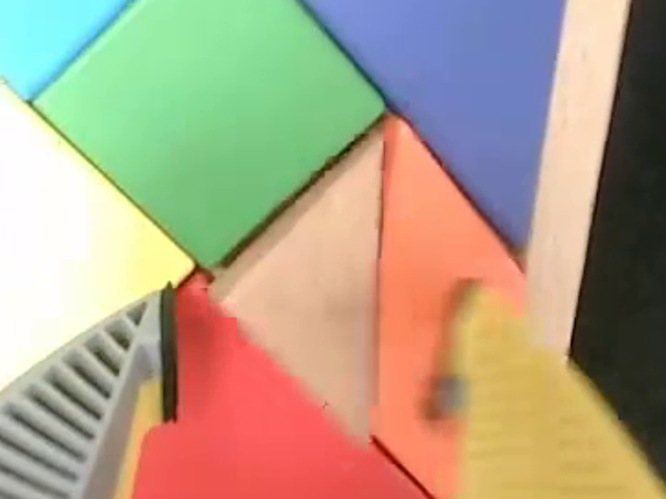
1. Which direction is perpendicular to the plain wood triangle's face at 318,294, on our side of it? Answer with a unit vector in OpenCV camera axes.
x=0.27, y=0.37, z=-0.89
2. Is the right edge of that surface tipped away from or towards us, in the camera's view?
away from us
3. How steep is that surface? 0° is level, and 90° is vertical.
3°
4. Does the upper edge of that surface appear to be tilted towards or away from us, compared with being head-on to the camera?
towards us
